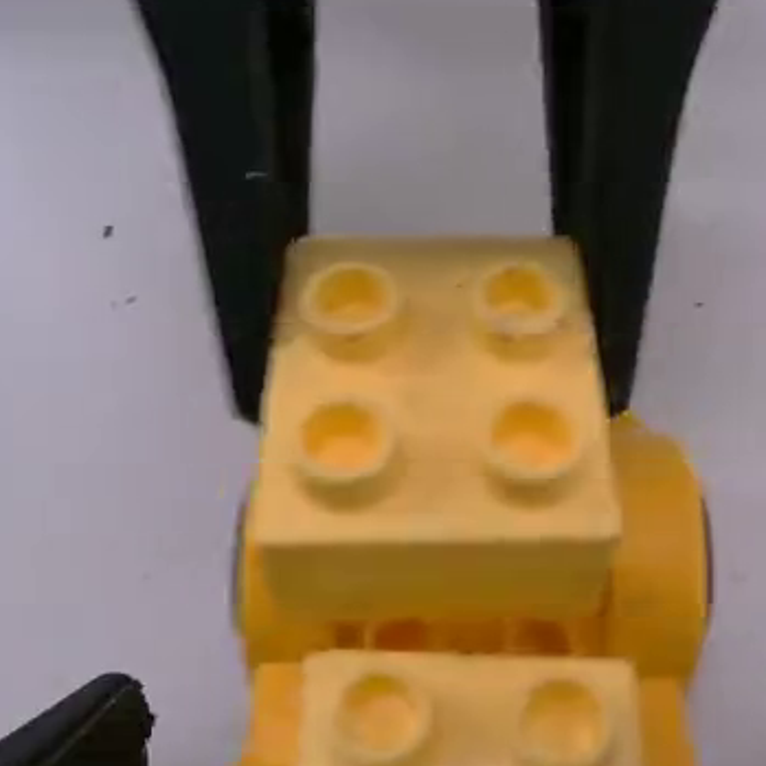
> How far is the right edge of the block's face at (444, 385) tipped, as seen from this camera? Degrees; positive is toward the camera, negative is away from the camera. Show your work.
Normal (right, down, forward): [-0.07, -0.55, -0.83]
Result: 1
